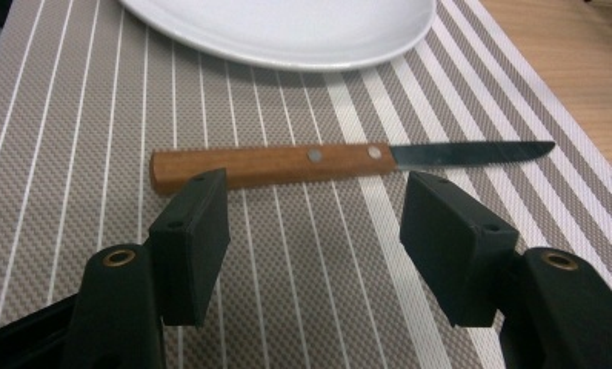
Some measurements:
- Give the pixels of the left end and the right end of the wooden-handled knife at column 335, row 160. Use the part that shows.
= column 149, row 168 and column 554, row 151
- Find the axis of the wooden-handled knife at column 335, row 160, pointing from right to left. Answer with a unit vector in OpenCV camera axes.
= (-0.94, 0.06, -0.35)
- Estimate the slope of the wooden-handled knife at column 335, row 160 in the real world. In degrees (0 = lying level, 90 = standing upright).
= 3 degrees.
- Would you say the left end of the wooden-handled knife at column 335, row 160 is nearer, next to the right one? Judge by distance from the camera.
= Yes.
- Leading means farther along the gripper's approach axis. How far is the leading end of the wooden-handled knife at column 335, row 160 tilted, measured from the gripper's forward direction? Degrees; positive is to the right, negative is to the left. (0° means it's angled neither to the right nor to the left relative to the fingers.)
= 73
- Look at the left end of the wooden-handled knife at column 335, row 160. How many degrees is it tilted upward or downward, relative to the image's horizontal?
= Down by 2 degrees.
